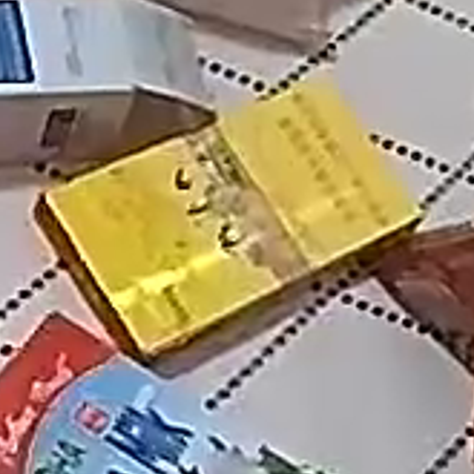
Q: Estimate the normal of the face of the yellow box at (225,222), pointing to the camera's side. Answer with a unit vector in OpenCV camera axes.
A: x=0.27, y=-0.45, z=-0.85
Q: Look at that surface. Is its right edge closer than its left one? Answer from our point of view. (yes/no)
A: no
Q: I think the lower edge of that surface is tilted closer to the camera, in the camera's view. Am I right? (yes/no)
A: yes
